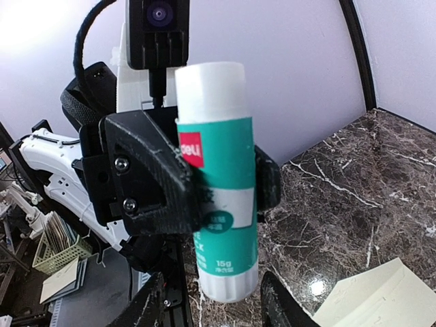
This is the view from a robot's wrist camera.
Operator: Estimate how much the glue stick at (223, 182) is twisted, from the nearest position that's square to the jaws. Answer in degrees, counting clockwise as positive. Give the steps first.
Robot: Ends: upper (210, 62); lower (234, 302)
Axis, lower to upper (right, down, forward): x=-0.10, y=-0.97, z=-0.21
Fingers: x=-0.02, y=-0.43, z=0.90
Result: -6
